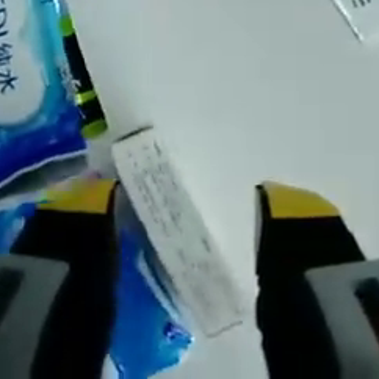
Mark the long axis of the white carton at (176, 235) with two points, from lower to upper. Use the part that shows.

(230, 328) and (128, 136)

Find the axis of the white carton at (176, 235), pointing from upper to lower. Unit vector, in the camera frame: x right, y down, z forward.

(0.43, 0.90, 0.08)

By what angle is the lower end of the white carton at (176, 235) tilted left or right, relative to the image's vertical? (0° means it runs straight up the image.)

28° right

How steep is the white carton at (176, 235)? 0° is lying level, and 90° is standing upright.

0°

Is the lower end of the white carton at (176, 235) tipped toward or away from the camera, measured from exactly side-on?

away

